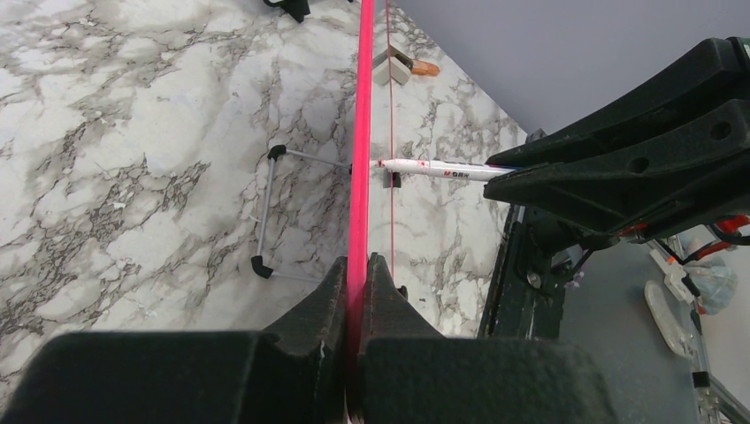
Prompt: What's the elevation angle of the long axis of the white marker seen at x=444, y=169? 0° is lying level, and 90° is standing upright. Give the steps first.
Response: Ends: left x=377, y=163; right x=515, y=175
Axis, right to left (right, down, forward): [-1.00, -0.09, 0.02]
Up: [0.53, -0.43, -0.73]
Result: 30°

